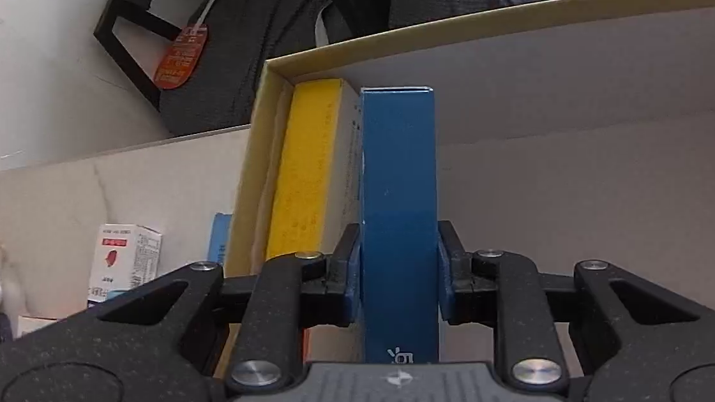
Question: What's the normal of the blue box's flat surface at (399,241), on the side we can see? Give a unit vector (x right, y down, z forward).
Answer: (-0.08, -0.04, -1.00)

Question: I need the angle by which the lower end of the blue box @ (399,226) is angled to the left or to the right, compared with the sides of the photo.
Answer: Right by 2 degrees

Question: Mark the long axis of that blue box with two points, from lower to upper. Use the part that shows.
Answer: (405,363) and (394,88)

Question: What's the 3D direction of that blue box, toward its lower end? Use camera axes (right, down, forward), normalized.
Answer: (0.03, 1.00, -0.05)

